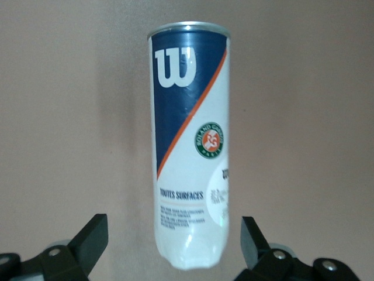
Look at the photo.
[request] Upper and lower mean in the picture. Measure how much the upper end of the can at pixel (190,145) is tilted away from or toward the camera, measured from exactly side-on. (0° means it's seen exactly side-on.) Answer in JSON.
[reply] {"direction": "toward", "degrees": 10}
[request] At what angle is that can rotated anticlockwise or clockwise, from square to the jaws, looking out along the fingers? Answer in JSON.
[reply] {"direction": "clockwise", "degrees": 2}
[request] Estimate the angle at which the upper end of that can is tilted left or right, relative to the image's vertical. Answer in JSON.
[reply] {"direction": "right", "degrees": 1}
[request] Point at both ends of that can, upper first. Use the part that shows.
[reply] (192,21) and (189,269)
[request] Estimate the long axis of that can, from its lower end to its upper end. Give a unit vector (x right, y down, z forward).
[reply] x=0.01, y=-0.99, z=-0.11
